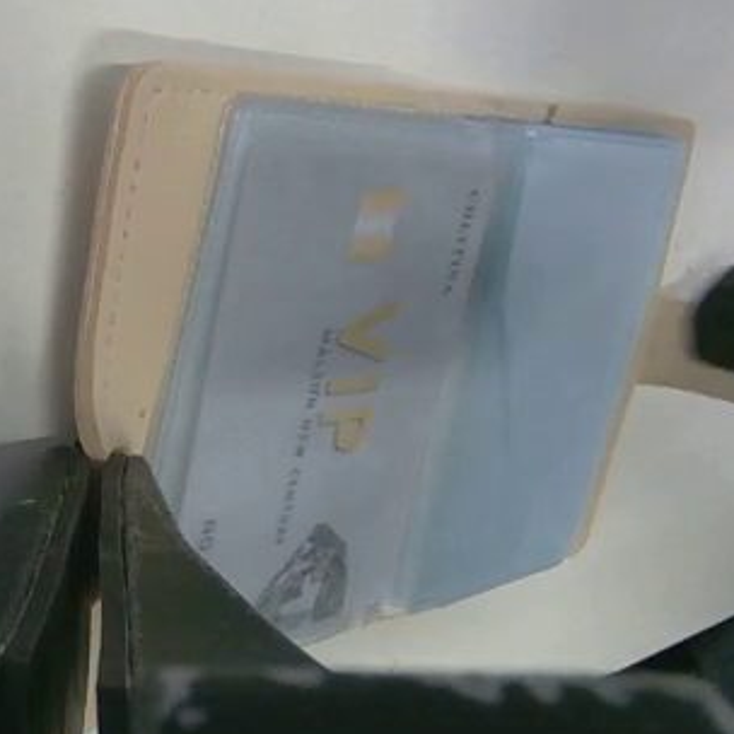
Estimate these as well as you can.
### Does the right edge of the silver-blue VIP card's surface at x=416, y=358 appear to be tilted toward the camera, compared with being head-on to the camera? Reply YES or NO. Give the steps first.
Normal (right, down, forward): [0.73, 0.31, -0.61]
Result: NO

